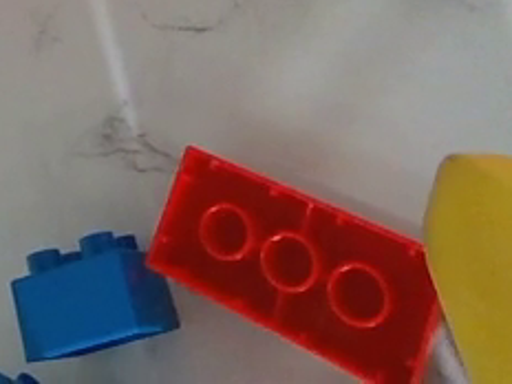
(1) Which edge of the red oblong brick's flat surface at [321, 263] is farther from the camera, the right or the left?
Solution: Left.
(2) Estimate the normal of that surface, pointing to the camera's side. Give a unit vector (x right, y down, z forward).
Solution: (-0.26, -0.08, -0.96)
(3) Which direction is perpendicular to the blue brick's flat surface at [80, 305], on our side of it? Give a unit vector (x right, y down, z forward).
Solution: (-0.24, -0.09, -0.97)
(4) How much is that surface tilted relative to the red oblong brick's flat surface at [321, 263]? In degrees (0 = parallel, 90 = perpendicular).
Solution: 2°.
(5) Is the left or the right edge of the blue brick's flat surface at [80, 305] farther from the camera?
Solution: Left.
